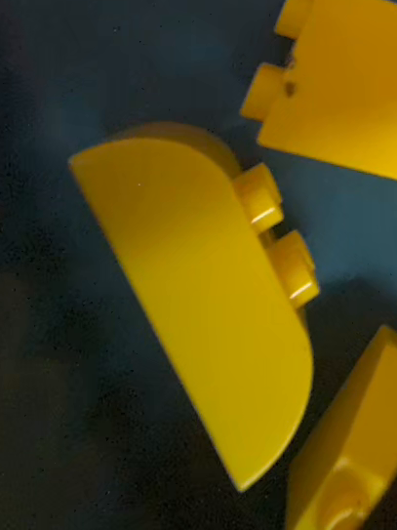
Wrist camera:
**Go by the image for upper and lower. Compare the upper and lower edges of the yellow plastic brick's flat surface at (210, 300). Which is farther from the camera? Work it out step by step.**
Normal (right, down, forward): x=0.00, y=0.23, z=-0.97
Result: lower

